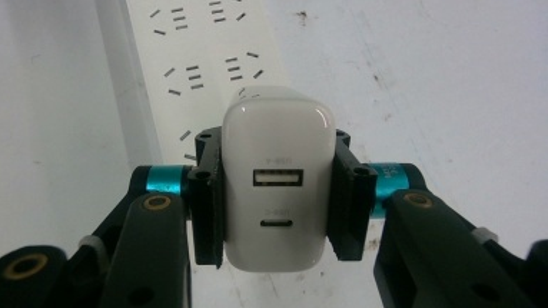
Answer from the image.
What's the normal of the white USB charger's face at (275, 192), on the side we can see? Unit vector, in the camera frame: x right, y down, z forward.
[0.02, 0.26, -0.97]
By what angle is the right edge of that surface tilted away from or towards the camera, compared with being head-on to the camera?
1 degree away from the camera
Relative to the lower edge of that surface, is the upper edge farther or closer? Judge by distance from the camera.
closer
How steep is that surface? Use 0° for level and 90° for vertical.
30 degrees
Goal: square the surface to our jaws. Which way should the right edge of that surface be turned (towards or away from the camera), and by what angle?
turn it 4 degrees away from the camera
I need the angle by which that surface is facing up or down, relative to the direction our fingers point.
0 degrees
